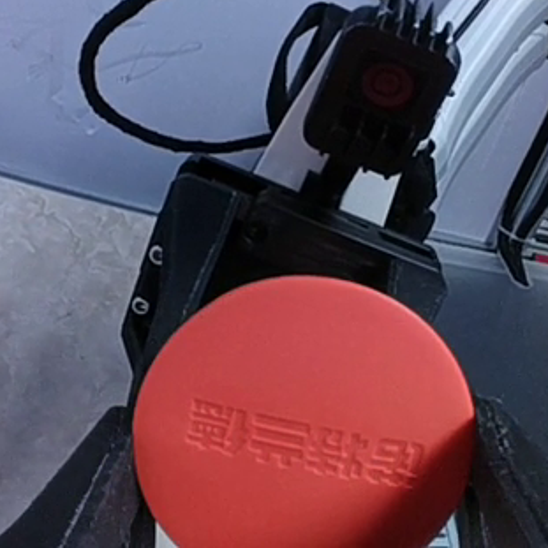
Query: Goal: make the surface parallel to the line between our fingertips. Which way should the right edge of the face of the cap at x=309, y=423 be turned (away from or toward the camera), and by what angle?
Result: turn it toward the camera by 1 degree
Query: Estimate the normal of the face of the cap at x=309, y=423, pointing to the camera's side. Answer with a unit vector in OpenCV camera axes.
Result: x=-0.03, y=-0.04, z=-1.00
